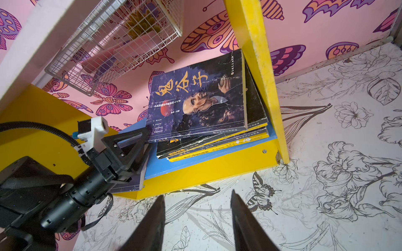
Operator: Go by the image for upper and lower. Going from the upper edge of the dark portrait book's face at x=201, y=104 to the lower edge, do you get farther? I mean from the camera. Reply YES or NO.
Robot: NO
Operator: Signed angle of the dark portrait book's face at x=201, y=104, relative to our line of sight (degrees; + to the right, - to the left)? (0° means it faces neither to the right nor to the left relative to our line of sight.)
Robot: -28
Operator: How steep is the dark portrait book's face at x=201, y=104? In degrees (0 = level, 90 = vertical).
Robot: 11 degrees
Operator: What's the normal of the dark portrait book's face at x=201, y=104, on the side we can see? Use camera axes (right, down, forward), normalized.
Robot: [-0.42, -0.35, -0.83]
